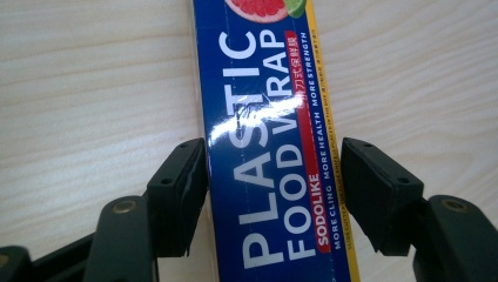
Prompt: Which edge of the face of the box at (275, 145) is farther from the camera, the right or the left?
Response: Right.

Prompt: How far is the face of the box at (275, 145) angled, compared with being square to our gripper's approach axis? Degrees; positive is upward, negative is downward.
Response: 30

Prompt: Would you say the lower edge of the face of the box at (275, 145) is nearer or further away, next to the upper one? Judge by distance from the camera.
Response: Nearer.

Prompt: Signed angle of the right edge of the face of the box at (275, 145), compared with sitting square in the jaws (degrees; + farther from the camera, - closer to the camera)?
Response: 11

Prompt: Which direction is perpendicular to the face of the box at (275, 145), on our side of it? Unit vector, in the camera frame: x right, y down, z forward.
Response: x=0.19, y=-0.22, z=-0.96

